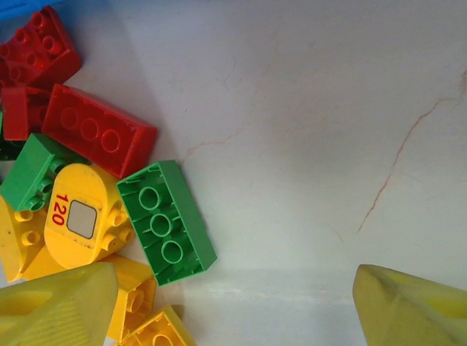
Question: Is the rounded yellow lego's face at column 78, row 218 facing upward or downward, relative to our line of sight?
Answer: down

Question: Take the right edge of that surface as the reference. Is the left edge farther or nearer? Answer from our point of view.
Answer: farther

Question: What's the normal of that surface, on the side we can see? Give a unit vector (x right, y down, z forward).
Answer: x=-0.28, y=0.08, z=-0.96

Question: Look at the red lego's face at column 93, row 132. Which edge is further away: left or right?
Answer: left

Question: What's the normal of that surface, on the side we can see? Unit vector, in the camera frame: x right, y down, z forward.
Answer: x=-0.25, y=0.01, z=-0.97

